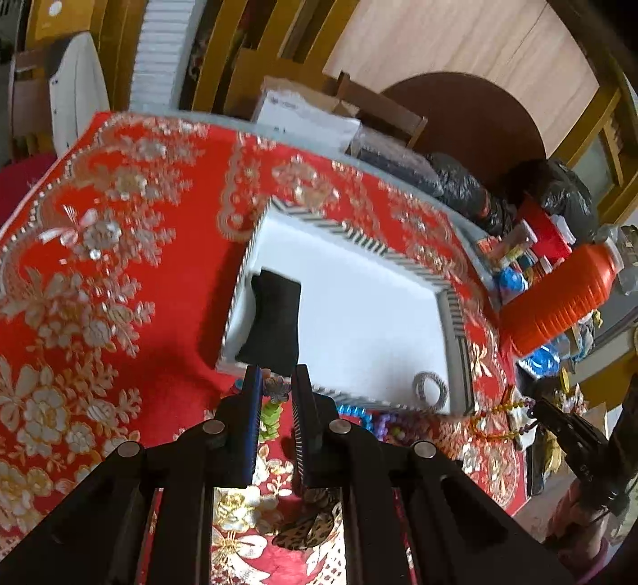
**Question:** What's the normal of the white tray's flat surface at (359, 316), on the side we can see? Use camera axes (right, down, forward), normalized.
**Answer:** (0.45, -0.52, -0.73)

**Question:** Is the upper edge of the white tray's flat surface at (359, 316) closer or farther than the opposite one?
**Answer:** farther

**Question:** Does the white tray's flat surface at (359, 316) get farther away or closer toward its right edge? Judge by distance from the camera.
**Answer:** farther away

